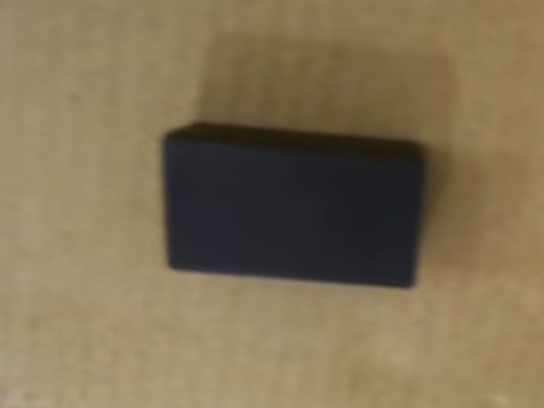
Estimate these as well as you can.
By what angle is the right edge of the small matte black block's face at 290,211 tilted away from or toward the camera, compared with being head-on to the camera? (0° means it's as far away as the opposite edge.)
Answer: 5 degrees toward the camera
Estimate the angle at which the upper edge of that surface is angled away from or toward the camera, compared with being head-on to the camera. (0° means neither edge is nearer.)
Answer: 21 degrees toward the camera
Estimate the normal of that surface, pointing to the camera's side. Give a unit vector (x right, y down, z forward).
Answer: x=-0.10, y=0.35, z=-0.93
